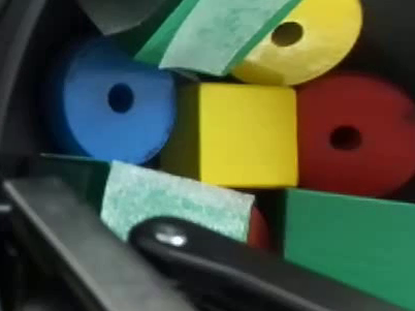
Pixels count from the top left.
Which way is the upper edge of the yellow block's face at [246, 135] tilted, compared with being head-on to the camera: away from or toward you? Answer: away
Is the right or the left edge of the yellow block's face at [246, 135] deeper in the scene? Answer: right
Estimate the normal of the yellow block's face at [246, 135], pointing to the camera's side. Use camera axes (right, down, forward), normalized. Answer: [0.61, -0.10, -0.79]
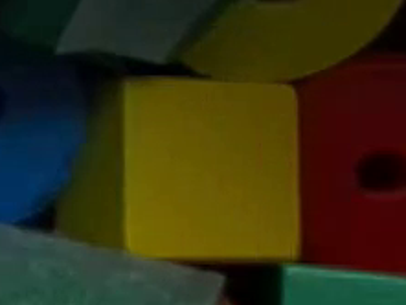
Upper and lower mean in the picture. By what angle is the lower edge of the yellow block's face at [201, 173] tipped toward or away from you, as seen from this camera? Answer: toward by 5 deg
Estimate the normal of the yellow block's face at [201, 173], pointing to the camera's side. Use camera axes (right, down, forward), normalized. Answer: [0.57, -0.09, -0.82]
